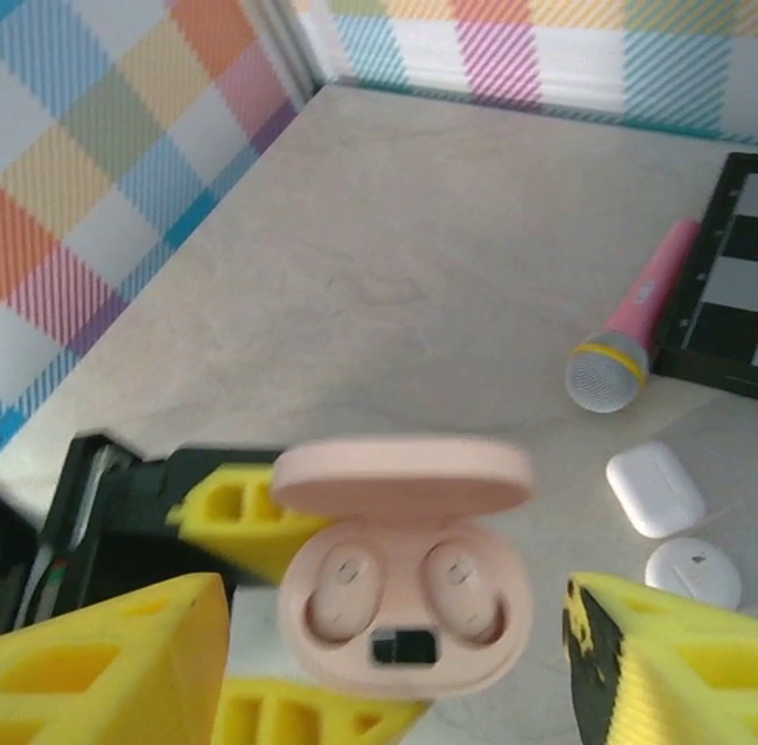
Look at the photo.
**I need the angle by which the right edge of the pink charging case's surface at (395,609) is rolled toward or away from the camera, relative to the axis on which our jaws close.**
Toward the camera by 3°.

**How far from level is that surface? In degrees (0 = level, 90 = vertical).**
16°.

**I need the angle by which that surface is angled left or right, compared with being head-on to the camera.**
Left by 3°.

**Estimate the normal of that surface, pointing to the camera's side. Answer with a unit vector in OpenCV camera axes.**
[-0.07, -0.47, -0.88]

